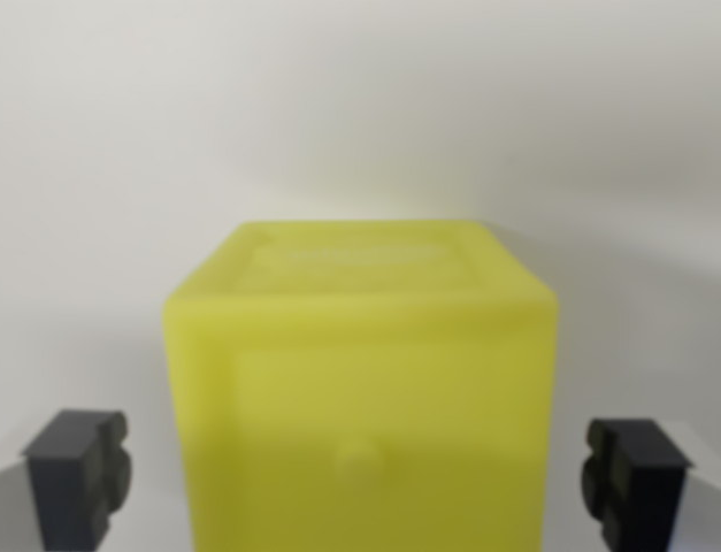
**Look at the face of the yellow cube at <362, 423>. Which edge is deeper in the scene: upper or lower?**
the lower edge

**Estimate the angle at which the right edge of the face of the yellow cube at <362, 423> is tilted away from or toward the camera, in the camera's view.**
2° away from the camera

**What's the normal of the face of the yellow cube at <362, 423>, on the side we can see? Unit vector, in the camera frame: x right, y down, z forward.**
[0.03, 0.26, -0.96]

